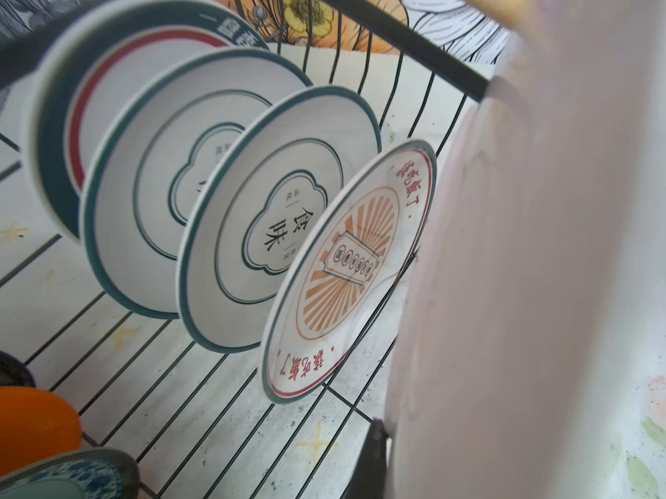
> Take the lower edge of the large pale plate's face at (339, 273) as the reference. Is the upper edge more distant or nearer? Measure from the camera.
Nearer.
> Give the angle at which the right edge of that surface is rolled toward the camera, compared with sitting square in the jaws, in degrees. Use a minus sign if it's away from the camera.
-56
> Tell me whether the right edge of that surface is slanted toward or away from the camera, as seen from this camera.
Away from the camera.
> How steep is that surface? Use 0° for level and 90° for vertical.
80 degrees.
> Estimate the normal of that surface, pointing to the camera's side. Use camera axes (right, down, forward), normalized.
[0.76, 0.48, -0.43]
